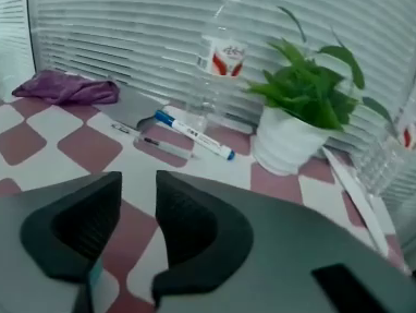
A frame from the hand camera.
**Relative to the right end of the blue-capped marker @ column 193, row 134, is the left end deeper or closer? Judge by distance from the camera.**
Deeper

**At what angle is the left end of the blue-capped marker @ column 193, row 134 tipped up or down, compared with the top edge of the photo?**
30 degrees up

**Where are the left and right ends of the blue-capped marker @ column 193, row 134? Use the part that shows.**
column 156, row 112 and column 234, row 157

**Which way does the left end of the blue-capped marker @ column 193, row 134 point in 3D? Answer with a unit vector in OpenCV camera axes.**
[-0.85, -0.51, 0.10]

